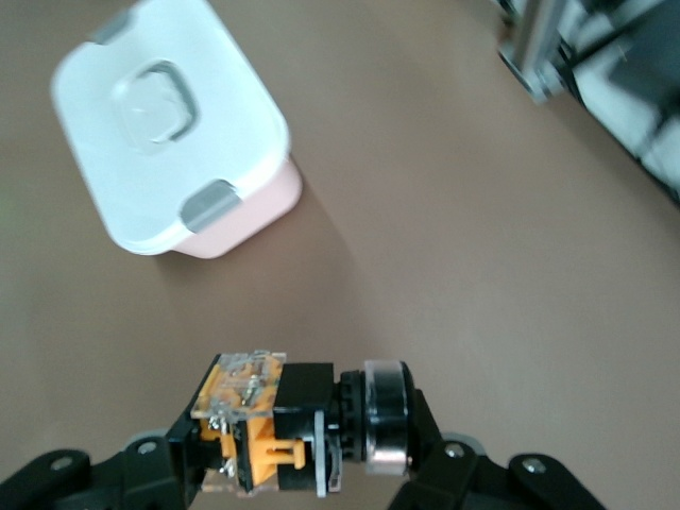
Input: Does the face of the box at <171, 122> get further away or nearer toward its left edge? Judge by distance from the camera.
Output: Further away
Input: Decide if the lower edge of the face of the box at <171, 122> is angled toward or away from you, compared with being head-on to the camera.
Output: Toward me
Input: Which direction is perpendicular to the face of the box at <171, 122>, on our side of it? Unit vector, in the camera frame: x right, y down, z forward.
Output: [-0.21, -0.23, -0.95]
